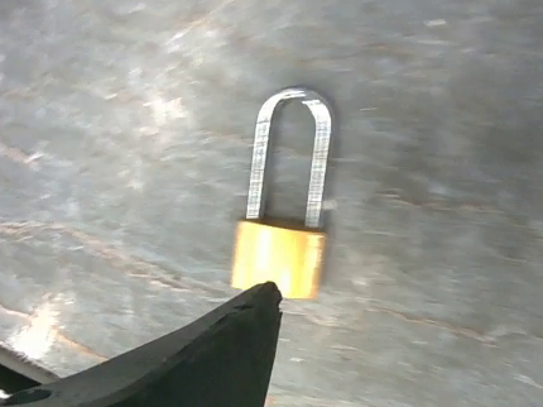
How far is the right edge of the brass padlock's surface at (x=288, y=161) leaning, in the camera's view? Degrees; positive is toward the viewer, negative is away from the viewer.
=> 11
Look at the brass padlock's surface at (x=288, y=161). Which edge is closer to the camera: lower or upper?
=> the upper edge
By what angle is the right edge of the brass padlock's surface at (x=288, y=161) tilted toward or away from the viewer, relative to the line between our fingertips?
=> 3° away from the viewer
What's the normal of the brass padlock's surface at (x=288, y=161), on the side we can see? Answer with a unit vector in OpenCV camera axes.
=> (-0.21, 0.28, -0.94)
